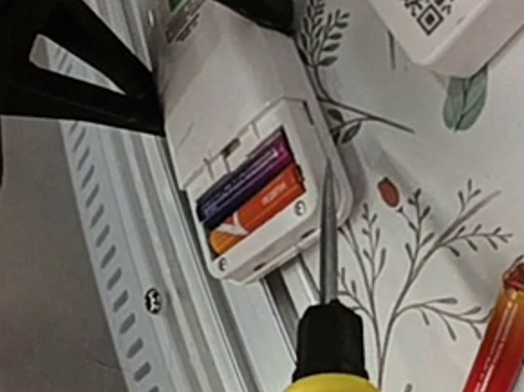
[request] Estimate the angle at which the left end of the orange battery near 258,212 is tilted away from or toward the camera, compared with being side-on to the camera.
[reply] away by 40 degrees
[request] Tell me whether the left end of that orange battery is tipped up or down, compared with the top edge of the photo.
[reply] down
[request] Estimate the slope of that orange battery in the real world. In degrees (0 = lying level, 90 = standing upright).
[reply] 3 degrees
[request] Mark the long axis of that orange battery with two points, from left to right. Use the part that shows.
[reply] 212,248 and 303,175
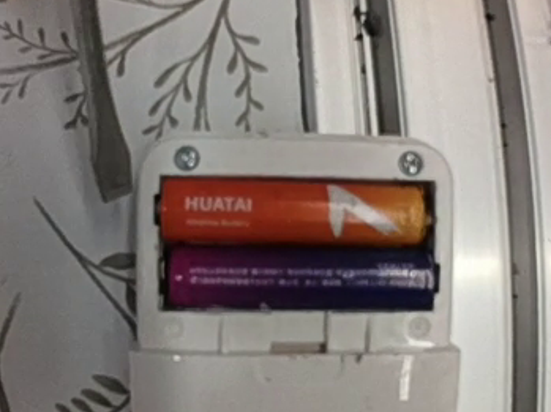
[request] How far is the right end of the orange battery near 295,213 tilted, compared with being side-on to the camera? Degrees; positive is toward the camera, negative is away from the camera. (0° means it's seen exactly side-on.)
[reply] -7
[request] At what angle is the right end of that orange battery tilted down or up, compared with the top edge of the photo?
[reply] down by 2 degrees
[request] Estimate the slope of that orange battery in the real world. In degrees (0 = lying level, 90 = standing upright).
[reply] 0 degrees
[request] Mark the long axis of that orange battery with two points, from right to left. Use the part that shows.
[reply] 430,218 and 159,209
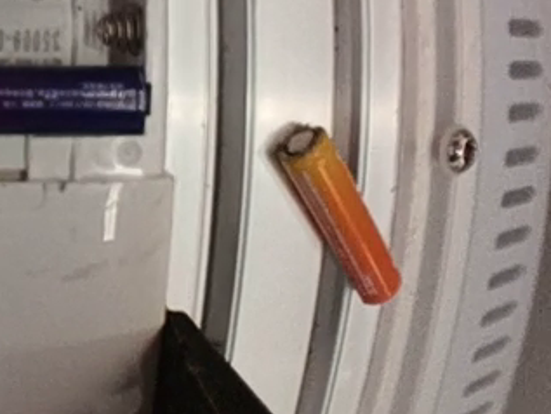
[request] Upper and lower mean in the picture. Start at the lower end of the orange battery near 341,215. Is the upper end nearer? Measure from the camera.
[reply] yes
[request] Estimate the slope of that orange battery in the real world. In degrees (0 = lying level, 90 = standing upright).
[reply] 0 degrees
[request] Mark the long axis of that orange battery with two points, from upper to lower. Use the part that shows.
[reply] 291,131 and 388,300
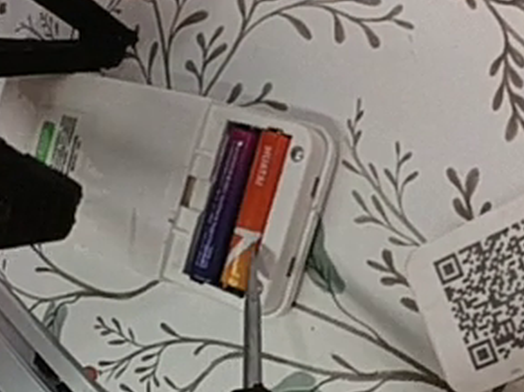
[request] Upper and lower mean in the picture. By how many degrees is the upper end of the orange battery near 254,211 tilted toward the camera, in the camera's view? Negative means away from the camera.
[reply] 5
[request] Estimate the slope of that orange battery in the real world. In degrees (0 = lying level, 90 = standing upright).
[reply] 1 degree
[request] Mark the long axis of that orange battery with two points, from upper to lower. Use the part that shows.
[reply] 279,132 and 230,289
